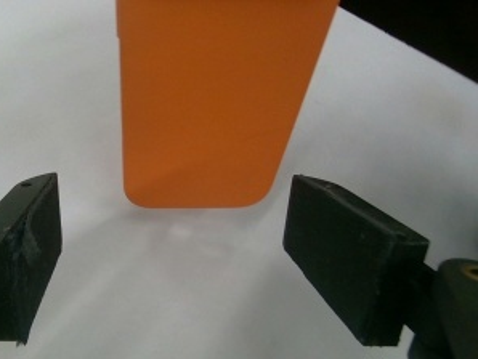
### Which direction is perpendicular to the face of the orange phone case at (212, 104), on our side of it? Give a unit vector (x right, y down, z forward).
(0.17, 0.66, -0.73)

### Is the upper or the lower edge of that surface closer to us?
upper

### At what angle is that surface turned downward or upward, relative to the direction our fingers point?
25 deg down

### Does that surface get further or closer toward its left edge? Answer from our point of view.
closer

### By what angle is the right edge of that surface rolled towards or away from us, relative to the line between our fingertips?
2 deg towards

